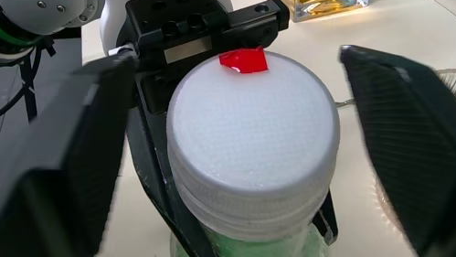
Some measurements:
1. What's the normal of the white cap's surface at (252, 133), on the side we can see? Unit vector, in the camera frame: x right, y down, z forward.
x=-0.02, y=-0.51, z=-0.86
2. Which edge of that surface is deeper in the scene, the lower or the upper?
the upper edge
